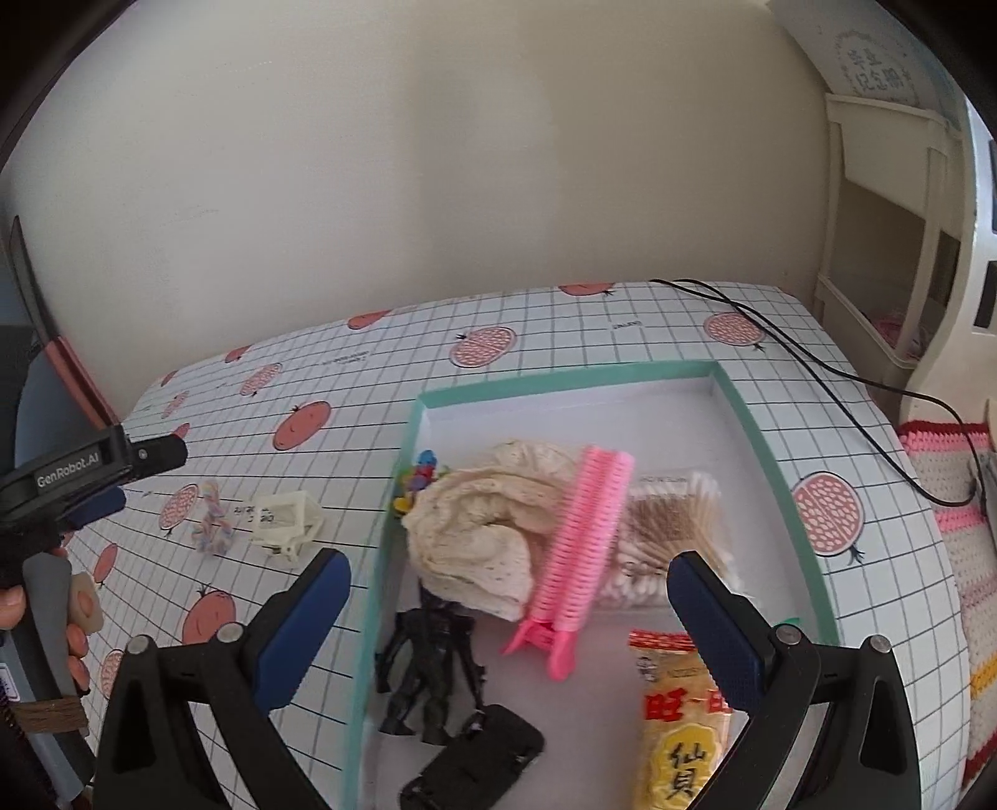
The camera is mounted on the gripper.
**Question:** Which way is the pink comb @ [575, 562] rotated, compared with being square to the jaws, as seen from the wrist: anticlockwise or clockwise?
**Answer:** clockwise

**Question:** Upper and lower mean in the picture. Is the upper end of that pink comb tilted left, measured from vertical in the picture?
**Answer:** no

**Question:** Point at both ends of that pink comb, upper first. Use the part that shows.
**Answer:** [609, 449] and [535, 673]

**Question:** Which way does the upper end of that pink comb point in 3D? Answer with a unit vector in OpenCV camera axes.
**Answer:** [0.31, -0.92, 0.23]

